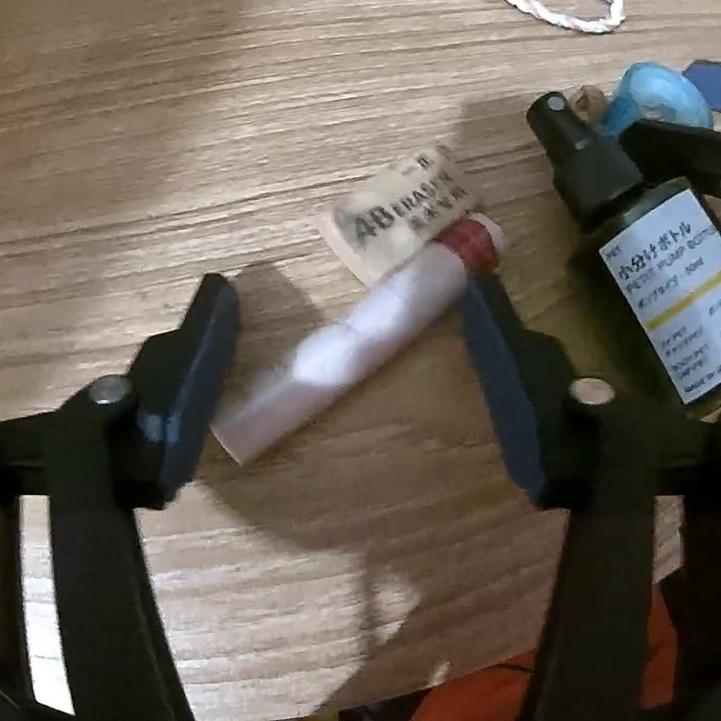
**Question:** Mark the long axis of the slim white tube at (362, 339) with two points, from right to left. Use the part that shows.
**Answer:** (493, 221) and (225, 448)

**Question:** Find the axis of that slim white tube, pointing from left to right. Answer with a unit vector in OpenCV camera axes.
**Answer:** [0.74, -0.65, 0.18]

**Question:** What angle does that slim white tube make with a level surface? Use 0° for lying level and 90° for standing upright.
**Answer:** 3°

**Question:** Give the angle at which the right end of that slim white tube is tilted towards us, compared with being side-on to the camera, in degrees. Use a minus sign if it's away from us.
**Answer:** -13

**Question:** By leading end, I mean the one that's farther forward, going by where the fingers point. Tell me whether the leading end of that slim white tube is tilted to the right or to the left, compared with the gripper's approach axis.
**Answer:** To the right

